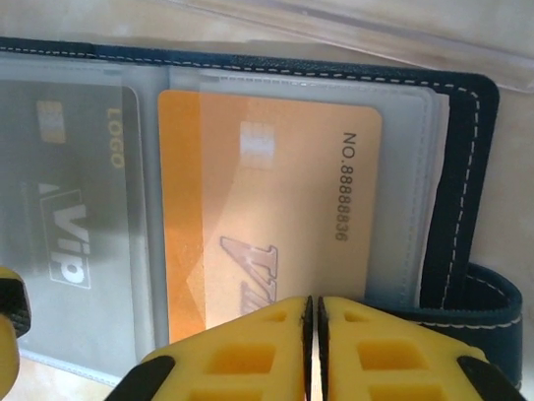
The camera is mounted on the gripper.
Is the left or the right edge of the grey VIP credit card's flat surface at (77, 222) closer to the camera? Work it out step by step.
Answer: Normal (right, down, forward): (-0.36, 0.28, -0.89)
Result: Right
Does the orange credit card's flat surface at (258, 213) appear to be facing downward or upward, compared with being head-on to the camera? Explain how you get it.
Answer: Normal (right, down, forward): (-0.38, 0.29, -0.88)
Result: Down
